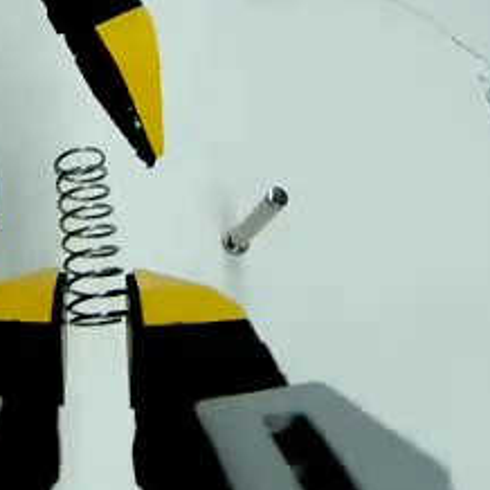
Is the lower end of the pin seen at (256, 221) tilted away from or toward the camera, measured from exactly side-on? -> away
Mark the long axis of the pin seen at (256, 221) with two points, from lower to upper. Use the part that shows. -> (226, 251) and (284, 189)
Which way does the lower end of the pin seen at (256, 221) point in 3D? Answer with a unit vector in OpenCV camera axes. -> x=-0.39, y=0.39, z=0.83
